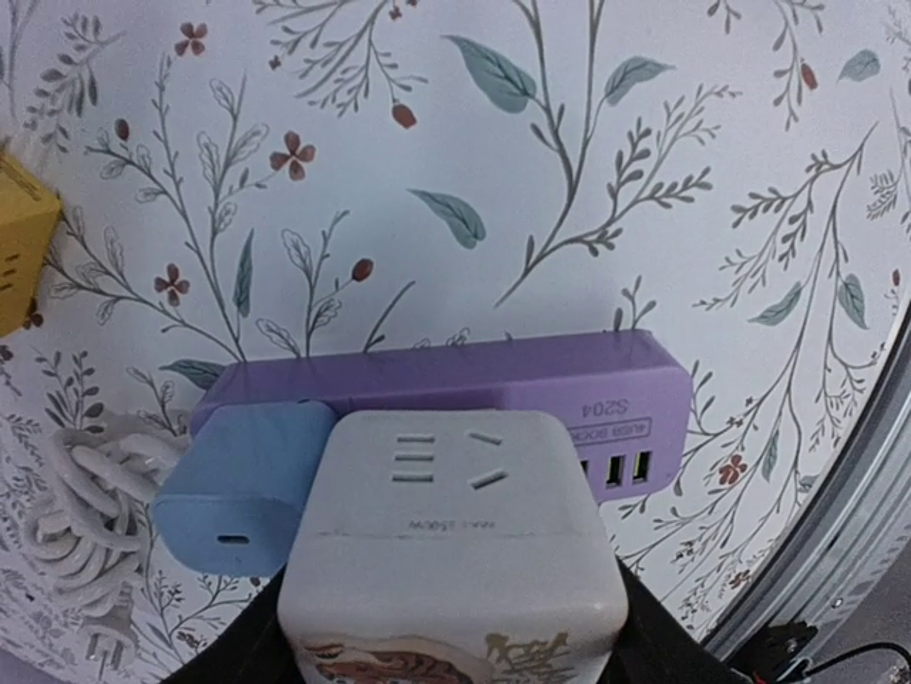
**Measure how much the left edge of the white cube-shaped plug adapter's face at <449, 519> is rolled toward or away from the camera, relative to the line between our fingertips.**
toward the camera by 1 degree

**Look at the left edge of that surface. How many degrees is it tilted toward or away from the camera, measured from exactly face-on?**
toward the camera by 1 degree

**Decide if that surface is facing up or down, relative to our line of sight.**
up

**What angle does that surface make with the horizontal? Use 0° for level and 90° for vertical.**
88 degrees

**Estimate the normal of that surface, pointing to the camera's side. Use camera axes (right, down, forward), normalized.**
x=0.02, y=-0.92, z=-0.40

